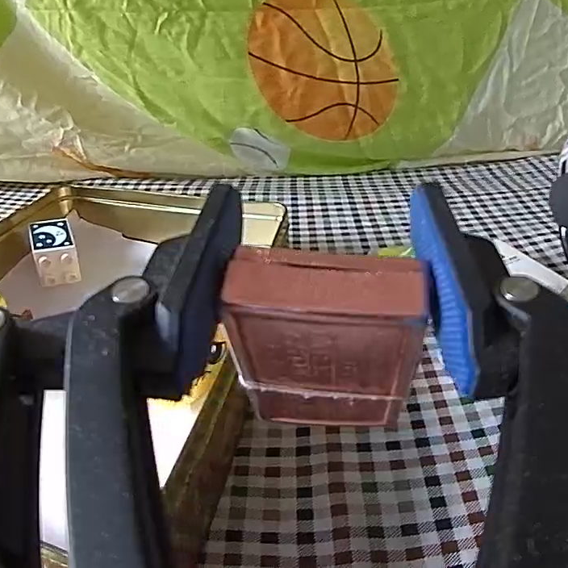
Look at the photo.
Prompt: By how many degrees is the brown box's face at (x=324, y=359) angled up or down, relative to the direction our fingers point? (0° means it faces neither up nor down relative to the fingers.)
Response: Down by 8°

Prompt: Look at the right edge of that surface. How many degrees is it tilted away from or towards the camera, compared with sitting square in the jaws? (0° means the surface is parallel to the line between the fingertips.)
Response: Towards the camera by 6°

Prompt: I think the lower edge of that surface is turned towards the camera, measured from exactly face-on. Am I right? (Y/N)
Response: N

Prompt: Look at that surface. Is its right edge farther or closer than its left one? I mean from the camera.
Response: Closer

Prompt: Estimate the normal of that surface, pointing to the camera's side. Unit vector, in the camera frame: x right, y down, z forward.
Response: x=-0.16, y=0.74, z=-0.65

